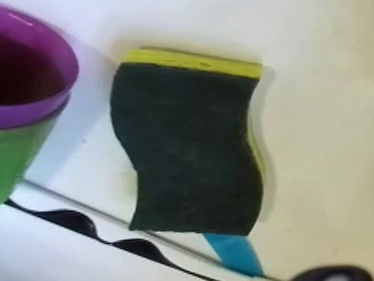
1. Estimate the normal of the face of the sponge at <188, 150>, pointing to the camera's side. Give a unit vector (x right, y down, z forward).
x=-0.15, y=0.50, z=-0.85
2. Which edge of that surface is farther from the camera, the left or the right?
The left edge.
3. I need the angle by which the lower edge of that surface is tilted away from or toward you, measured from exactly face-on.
Away from me by 31°.
